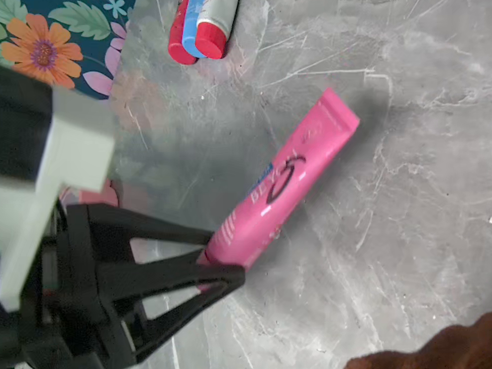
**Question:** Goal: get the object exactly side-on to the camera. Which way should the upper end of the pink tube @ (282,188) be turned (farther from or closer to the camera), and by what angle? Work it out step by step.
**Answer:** Ends: upper (345,104); lower (220,271)
Axis, lower to upper (right, down, forward): x=0.56, y=-0.75, z=-0.37
Result: Turn it 20 degrees farther from the camera.

